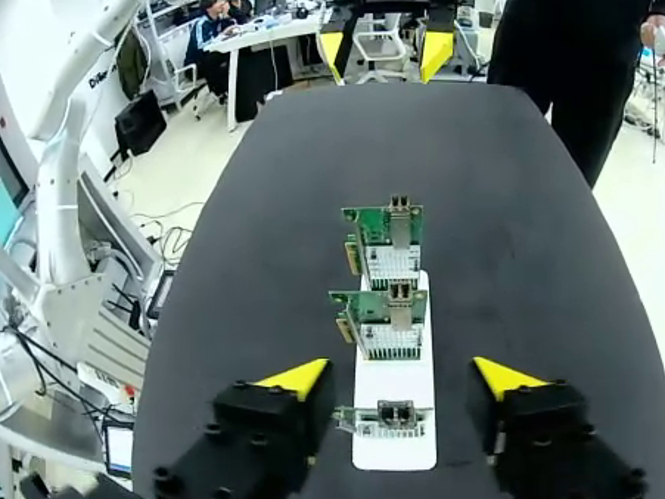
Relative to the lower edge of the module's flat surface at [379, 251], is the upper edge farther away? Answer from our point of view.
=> no
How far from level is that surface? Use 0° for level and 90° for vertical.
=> 87 deg
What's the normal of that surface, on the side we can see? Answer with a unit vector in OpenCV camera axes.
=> [-0.16, 0.77, -0.62]
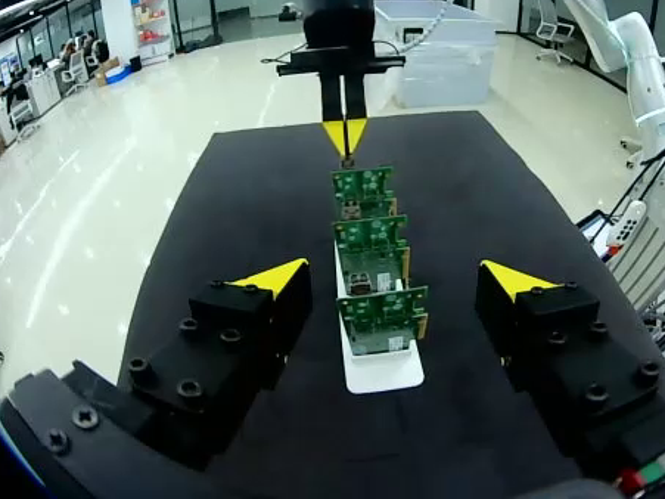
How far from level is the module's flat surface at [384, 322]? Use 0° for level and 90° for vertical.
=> 90 deg
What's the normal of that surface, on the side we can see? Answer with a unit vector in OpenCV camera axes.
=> [0.04, 0.75, -0.66]
